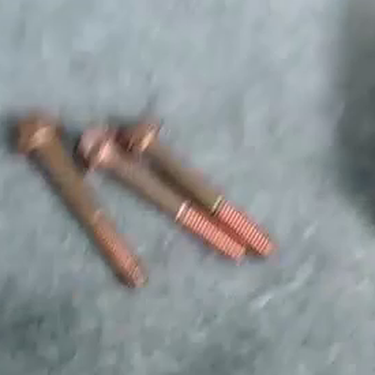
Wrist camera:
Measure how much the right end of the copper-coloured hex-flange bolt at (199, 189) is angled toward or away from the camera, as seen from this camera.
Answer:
3° toward
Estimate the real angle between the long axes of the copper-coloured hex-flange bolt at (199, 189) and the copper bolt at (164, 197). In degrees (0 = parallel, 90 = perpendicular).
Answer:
5°
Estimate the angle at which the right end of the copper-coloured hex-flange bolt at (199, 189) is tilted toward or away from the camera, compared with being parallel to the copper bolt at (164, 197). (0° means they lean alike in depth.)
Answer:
3° toward
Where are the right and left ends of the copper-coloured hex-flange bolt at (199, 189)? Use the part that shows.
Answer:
(271, 252) and (125, 124)
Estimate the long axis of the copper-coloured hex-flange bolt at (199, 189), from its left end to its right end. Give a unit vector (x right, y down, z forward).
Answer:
(0.76, 0.65, -0.08)
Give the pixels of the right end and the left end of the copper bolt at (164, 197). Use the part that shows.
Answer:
(242, 257) and (83, 135)
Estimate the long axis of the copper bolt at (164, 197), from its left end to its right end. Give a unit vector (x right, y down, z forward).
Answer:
(0.80, 0.60, -0.02)
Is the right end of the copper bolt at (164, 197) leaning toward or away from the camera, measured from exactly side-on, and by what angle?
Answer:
2° toward
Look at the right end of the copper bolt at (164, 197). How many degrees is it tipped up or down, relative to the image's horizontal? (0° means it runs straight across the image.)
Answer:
37° down
